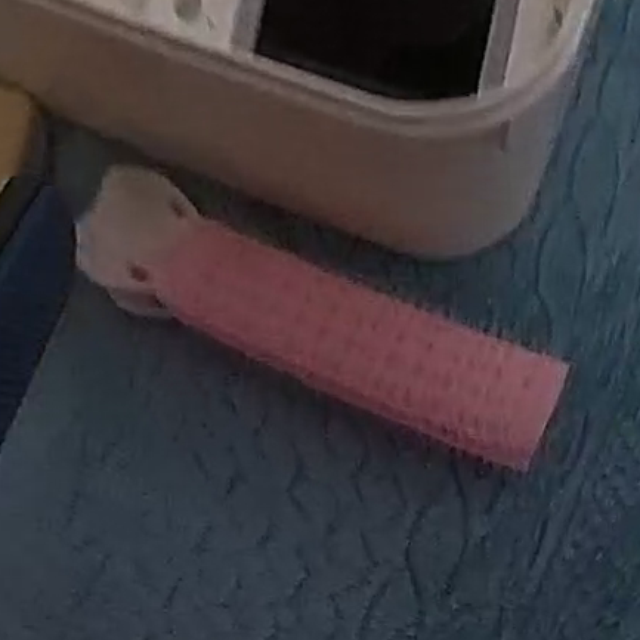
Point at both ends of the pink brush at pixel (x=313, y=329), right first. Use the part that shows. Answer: (x=547, y=429) and (x=86, y=211)
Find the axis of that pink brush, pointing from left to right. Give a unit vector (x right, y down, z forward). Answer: (0.88, 0.42, -0.23)
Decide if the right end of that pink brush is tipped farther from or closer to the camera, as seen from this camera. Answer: Closer
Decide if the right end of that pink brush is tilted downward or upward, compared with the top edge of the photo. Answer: Down
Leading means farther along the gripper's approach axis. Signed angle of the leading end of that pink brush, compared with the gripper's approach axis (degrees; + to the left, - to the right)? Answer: 65
